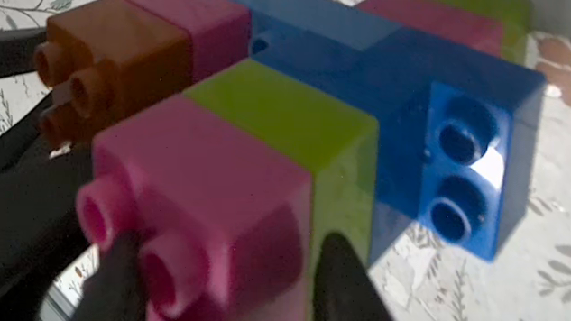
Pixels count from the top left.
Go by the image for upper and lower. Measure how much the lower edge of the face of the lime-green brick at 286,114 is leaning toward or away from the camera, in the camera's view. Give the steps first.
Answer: Normal (right, down, forward): [0.05, -0.81, -0.59]
Result: 58° toward.
